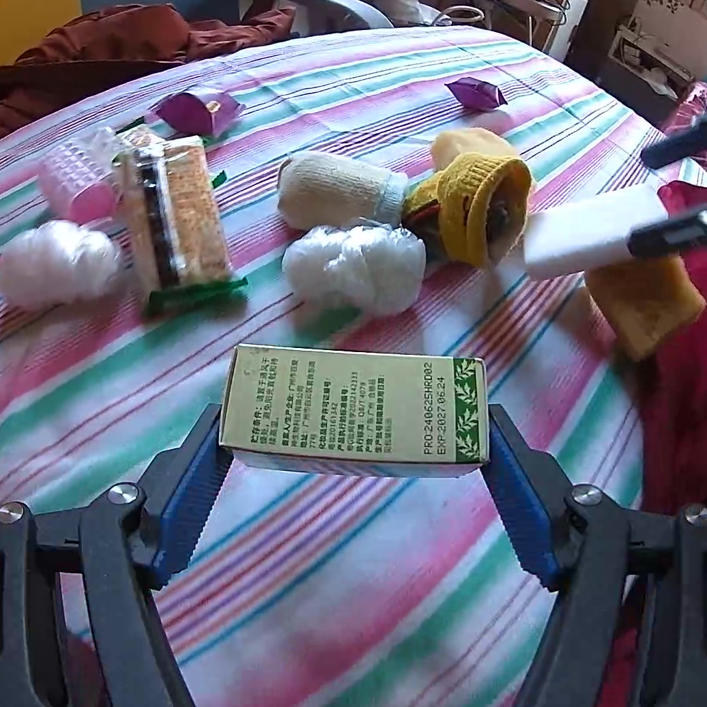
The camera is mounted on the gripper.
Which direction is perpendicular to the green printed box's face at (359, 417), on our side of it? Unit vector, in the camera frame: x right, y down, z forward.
(0.01, -0.41, -0.91)
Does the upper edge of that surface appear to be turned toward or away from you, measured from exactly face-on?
away from me
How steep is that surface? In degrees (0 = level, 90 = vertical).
9°
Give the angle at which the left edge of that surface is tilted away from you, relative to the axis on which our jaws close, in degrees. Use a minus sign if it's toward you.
0
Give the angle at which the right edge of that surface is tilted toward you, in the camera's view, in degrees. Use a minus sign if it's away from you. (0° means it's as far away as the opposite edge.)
-2
